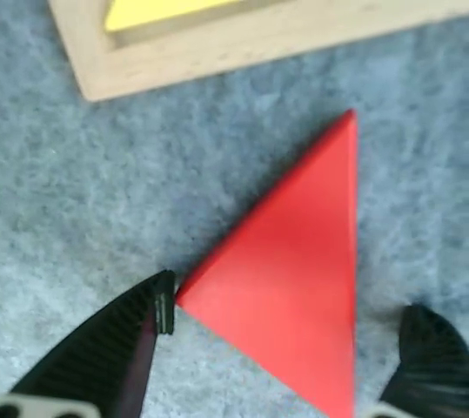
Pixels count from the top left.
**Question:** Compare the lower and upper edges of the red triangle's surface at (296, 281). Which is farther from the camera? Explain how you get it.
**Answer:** Normal (right, down, forward): x=-0.12, y=0.45, z=-0.89
Result: lower

